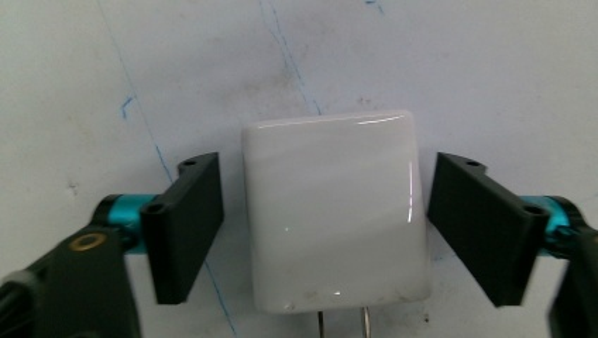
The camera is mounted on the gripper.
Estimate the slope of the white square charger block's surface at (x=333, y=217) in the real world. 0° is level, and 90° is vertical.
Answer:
1°
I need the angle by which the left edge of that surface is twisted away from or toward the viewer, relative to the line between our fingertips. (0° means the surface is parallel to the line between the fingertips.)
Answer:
0°
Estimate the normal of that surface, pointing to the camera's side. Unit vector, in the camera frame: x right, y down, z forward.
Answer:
x=0.01, y=-0.08, z=-1.00
